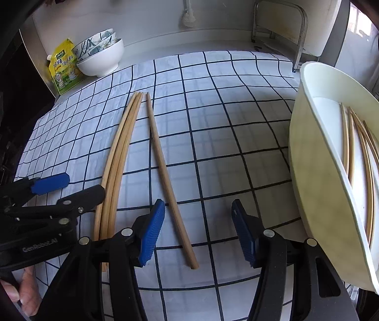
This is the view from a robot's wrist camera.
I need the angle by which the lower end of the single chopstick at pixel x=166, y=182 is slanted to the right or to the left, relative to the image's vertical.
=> right by 15 degrees
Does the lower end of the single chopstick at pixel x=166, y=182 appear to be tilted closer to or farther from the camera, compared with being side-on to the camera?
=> closer
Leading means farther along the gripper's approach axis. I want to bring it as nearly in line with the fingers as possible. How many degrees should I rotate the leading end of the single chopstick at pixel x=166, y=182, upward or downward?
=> turn it down by 47 degrees
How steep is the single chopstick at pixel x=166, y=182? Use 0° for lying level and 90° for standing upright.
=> 0 degrees
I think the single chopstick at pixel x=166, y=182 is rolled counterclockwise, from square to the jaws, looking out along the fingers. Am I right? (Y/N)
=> Y
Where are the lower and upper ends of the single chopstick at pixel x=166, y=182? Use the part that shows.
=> x=195, y=269 and x=146, y=93
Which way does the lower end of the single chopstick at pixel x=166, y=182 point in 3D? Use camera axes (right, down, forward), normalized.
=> (0.30, 0.81, -0.50)
